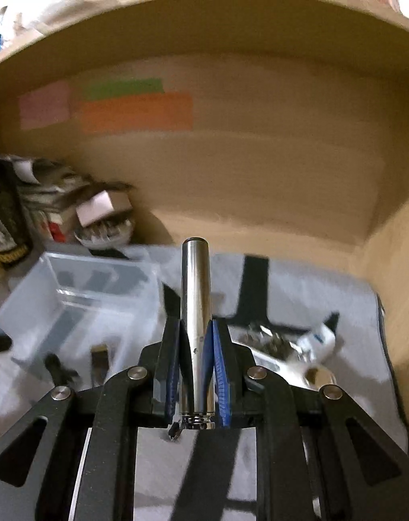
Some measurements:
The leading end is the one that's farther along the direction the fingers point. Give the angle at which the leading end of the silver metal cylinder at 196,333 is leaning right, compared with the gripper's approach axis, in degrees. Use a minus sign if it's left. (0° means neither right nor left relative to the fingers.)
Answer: -1
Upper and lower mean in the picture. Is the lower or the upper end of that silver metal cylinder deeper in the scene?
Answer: Upper
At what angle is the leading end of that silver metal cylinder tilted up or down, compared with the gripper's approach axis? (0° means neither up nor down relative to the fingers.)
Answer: 36 degrees up
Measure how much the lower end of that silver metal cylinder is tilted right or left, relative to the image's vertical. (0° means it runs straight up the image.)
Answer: 1 degree right
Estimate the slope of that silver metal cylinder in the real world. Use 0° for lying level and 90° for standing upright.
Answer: 12 degrees
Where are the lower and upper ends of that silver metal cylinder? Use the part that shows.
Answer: 197,428 and 194,237
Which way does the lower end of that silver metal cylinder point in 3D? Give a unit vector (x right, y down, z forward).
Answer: x=0.04, y=0.76, z=-0.65
